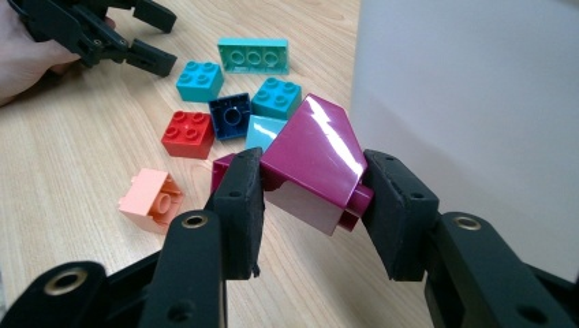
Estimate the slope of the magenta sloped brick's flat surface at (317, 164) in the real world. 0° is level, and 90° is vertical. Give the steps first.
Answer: Normal (right, down, forward): [0.08, -0.56, -0.83]
Up: [-0.07, -0.56, -0.82]
Result: 8 deg
